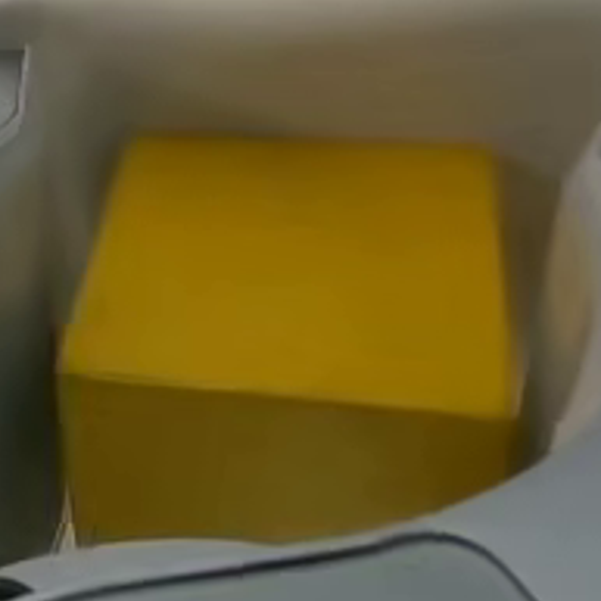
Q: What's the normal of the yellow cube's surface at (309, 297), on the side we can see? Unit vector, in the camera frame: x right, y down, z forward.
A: x=0.03, y=-0.74, z=-0.67
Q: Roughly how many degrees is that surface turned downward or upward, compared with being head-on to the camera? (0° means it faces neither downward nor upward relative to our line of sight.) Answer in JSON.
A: {"direction": "up", "degrees": 48}
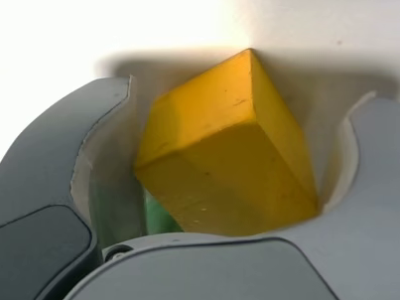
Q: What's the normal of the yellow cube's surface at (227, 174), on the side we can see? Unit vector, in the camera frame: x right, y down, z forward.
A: x=-0.03, y=0.55, z=-0.83
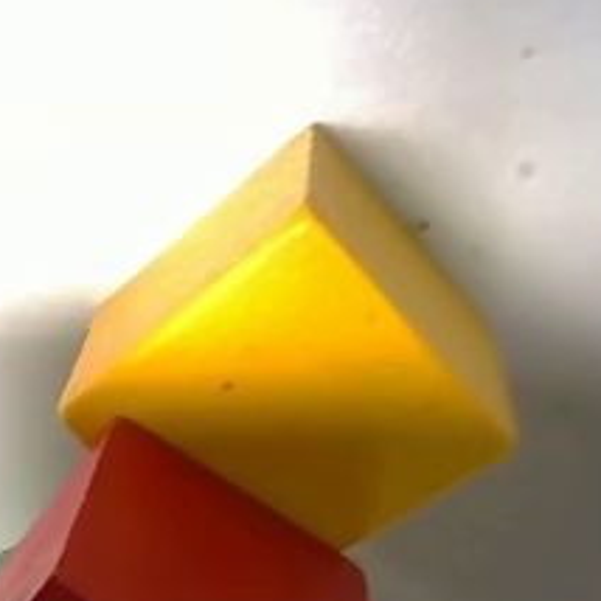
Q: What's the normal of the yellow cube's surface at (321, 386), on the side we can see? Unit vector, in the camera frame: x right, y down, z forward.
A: x=-0.02, y=0.39, z=-0.92
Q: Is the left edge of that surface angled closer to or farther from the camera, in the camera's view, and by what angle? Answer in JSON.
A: {"direction": "none", "degrees": 0}
